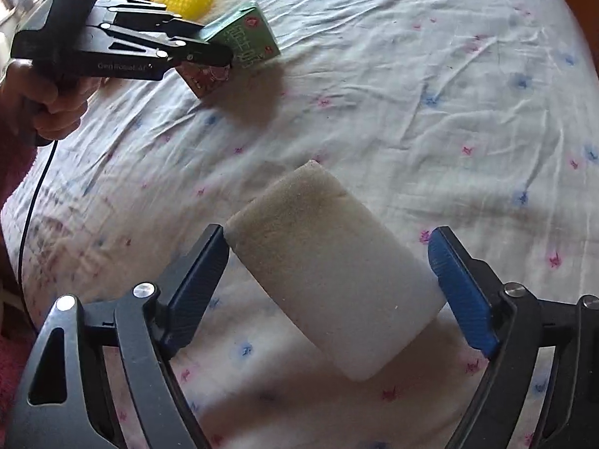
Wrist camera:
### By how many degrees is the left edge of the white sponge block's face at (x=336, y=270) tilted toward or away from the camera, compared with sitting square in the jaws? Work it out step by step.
Normal (right, down, forward): [-0.09, -0.22, -0.97]
Line between the fingertips: [1.00, 0.01, -0.08]
Result: 1 degree away

